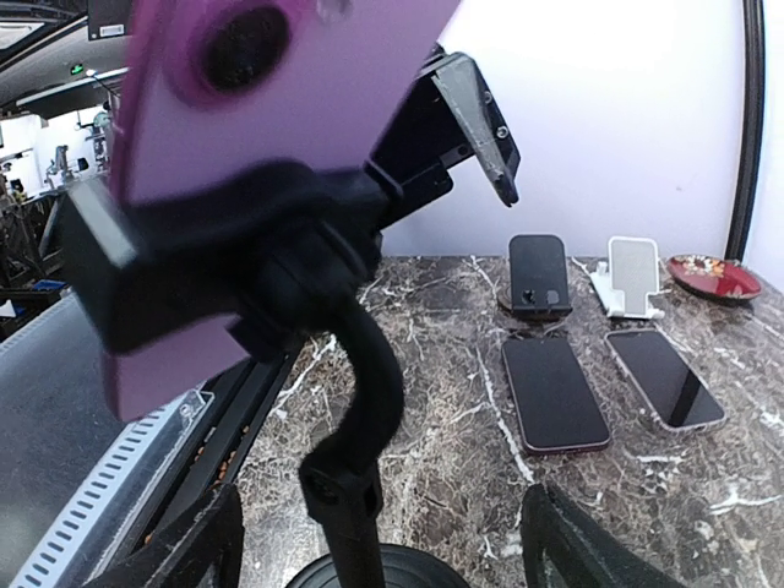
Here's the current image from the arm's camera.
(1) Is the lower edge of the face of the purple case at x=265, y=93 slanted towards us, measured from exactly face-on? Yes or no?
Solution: No.
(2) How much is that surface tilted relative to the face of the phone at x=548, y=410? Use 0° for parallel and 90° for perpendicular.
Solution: 61°.
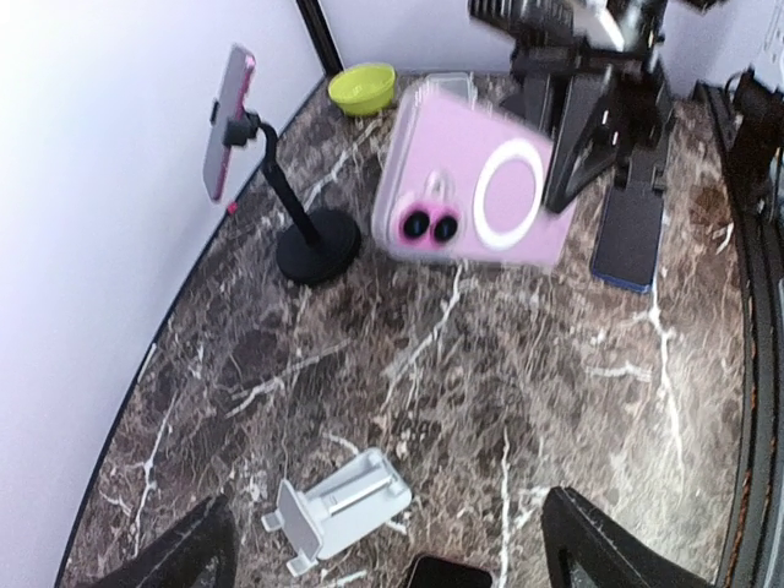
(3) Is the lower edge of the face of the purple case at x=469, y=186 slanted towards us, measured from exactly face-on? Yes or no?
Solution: No.
